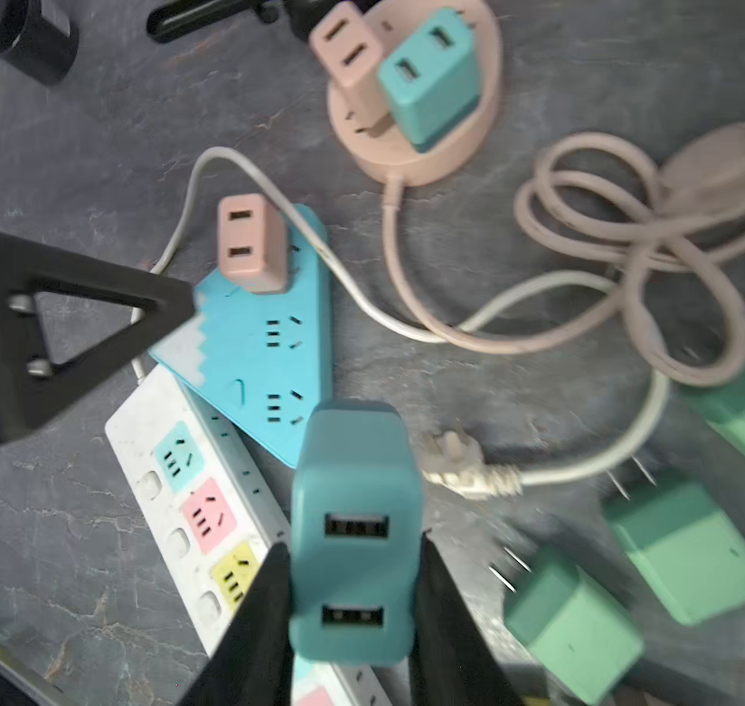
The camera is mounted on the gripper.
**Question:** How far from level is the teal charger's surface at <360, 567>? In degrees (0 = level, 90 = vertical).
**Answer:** 19 degrees

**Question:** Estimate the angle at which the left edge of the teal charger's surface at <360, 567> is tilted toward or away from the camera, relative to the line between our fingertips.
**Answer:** 4 degrees away from the camera

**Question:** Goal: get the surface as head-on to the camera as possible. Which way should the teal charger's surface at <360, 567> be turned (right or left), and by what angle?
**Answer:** turn it 2 degrees right

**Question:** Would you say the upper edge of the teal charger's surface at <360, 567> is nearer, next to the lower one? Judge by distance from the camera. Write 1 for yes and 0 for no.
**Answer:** 1

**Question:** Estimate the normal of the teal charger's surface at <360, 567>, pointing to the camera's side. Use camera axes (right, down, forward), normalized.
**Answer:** [0.01, 0.08, -1.00]

